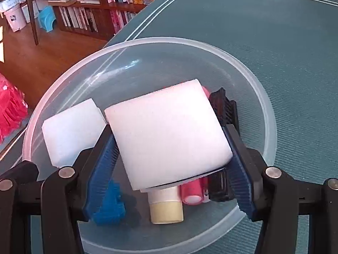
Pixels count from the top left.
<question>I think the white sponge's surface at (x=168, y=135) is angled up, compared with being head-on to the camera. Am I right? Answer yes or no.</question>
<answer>Yes.</answer>
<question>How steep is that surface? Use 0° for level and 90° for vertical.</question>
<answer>13°.</answer>
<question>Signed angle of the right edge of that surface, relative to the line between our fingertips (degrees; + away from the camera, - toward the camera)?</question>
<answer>-8</answer>
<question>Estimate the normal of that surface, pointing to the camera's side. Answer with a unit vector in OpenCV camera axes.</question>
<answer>[-0.13, -0.34, -0.93]</answer>
